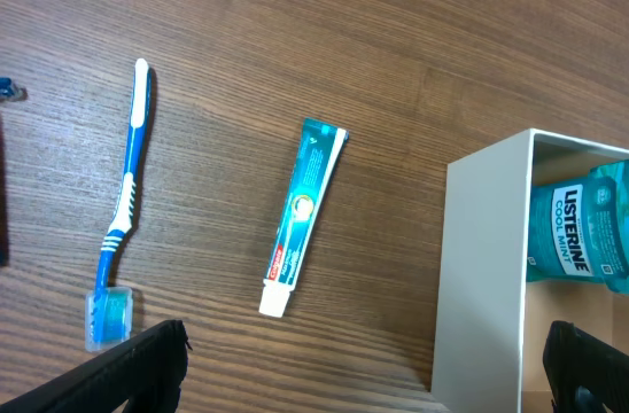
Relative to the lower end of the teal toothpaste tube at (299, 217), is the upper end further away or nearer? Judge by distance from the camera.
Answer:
Further away
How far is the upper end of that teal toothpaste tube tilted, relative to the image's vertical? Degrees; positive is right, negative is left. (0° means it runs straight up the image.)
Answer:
17
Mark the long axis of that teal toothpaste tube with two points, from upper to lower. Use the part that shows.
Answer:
(327, 124) and (269, 315)
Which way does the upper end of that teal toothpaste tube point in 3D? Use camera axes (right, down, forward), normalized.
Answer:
(0.27, -0.93, 0.24)
